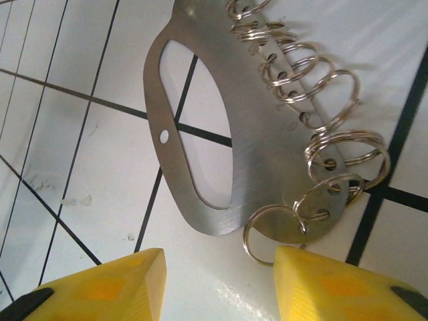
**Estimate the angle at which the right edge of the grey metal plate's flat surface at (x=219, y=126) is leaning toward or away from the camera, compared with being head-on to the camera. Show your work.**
Normal (right, down, forward): x=-0.61, y=-0.12, z=-0.78
Result: toward the camera by 38 degrees

